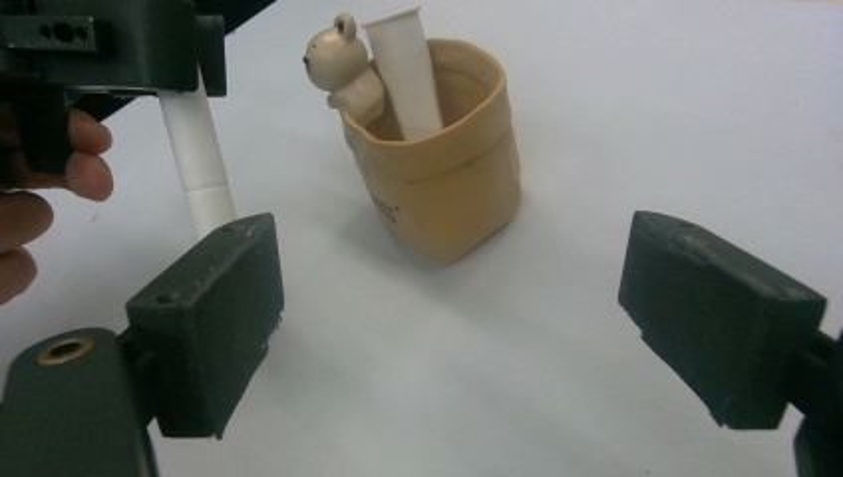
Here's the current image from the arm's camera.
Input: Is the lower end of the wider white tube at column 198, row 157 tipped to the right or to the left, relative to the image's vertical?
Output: Right
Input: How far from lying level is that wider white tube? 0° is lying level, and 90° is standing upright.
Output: 57°
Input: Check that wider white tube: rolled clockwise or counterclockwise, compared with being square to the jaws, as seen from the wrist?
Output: CCW
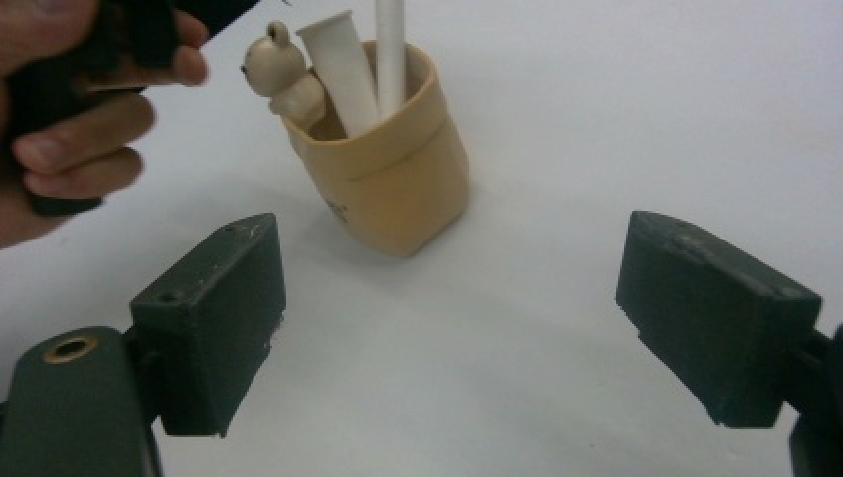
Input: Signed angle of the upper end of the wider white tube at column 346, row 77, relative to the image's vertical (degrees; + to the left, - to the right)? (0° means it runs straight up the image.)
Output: 21
